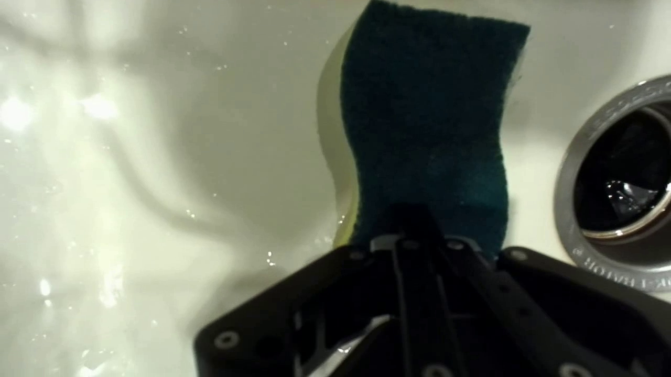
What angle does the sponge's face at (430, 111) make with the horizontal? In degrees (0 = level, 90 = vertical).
5°.
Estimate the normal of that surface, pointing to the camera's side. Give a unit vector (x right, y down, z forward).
(0.01, 0.17, -0.98)
